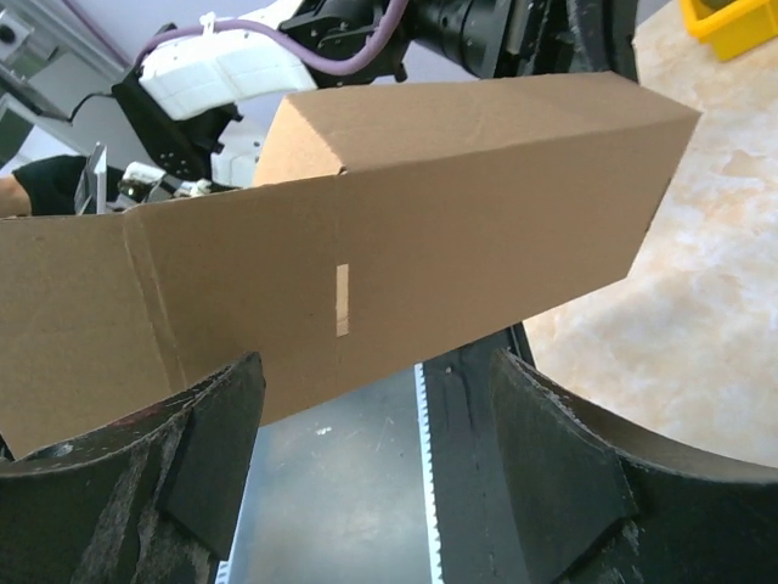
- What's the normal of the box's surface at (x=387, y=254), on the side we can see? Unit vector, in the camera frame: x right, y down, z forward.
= x=0.51, y=0.56, z=-0.66
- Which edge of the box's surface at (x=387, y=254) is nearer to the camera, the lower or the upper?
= upper
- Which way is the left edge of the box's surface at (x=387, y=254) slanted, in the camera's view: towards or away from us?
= towards
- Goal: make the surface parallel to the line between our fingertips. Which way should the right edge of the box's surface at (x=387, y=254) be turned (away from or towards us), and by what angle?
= turn it 30° towards us
